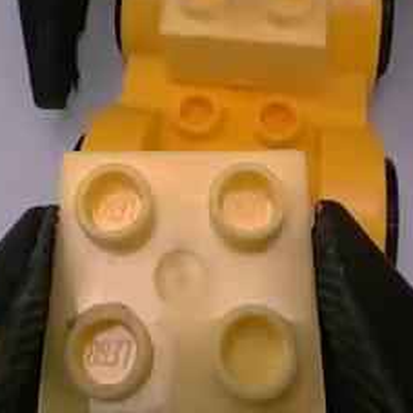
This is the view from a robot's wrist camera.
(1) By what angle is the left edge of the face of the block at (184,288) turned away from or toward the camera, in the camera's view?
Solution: away by 2°
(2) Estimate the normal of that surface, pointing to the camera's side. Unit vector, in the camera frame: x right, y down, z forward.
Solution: x=-0.01, y=-0.21, z=-0.98
